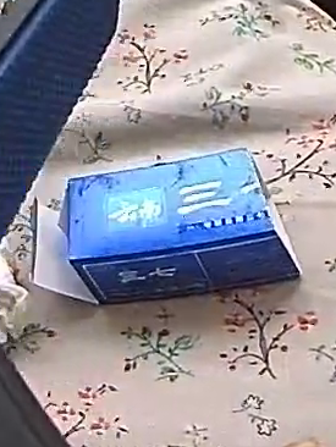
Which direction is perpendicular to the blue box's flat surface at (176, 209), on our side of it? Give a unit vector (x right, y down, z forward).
x=-0.29, y=-0.49, z=-0.82
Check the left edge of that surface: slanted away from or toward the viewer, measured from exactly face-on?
Away
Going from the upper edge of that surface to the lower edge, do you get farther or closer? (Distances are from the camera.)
Closer
